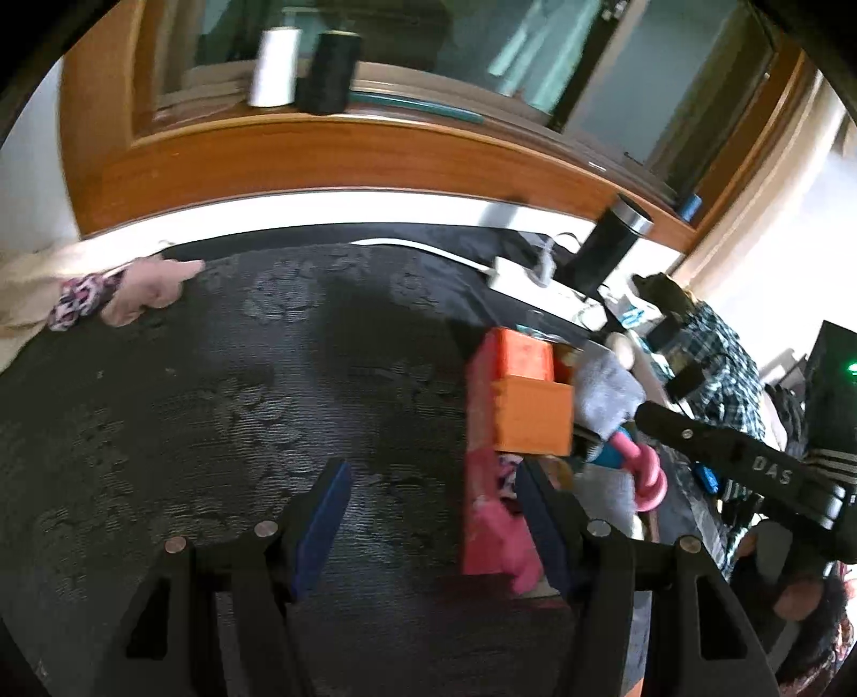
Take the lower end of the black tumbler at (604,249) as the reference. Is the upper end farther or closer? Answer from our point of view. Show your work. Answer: Ends: upper (637,205); lower (569,292)
Axis, lower to upper (right, down, forward): x=0.30, y=-0.59, z=-0.75
Result: closer
